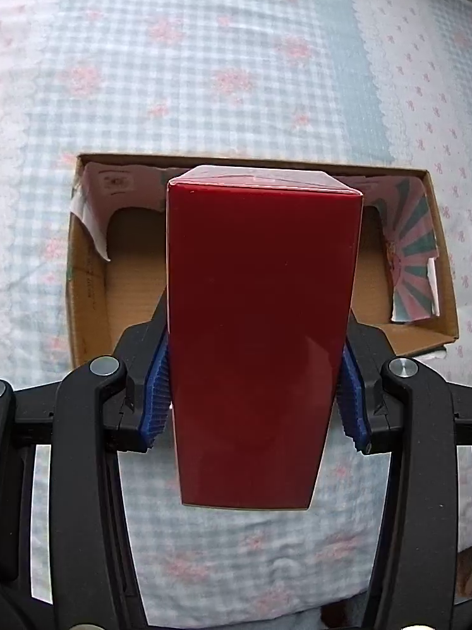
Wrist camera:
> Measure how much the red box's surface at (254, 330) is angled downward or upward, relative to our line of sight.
down by 28°
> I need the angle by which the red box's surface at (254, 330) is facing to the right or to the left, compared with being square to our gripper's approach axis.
right by 1°
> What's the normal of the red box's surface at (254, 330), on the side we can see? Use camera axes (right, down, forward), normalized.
[-0.01, 0.43, -0.90]
